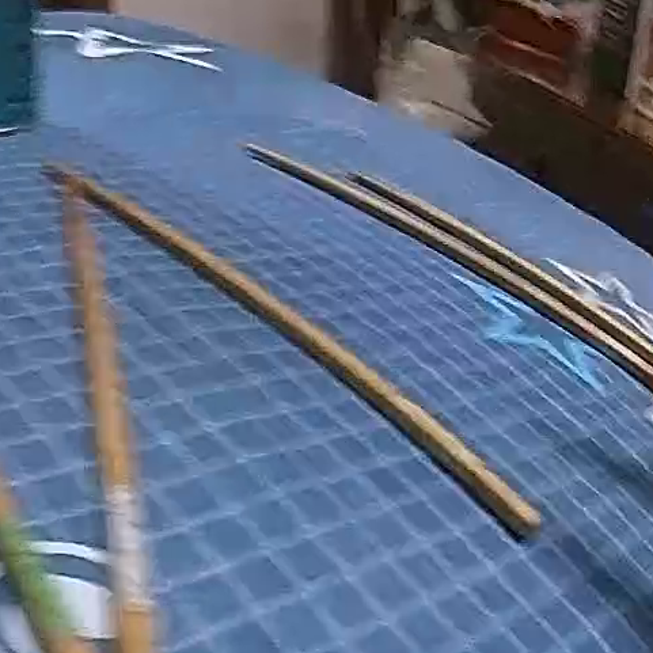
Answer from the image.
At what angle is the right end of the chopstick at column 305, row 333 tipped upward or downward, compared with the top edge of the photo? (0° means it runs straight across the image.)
37° down
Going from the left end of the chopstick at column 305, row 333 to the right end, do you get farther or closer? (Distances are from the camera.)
closer
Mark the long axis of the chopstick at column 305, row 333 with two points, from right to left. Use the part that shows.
column 534, row 533 and column 48, row 165
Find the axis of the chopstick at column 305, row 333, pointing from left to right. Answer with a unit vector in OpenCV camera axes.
x=0.69, y=0.47, z=-0.54
